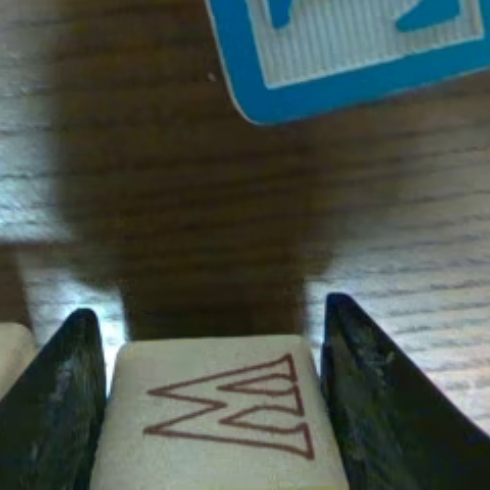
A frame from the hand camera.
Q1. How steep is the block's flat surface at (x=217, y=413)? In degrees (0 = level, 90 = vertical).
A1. 87 deg

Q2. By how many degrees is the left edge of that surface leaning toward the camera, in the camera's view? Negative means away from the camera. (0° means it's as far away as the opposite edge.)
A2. -5

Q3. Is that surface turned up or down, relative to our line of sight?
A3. up

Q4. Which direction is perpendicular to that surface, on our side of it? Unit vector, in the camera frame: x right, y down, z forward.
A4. (-0.04, -0.89, -0.46)

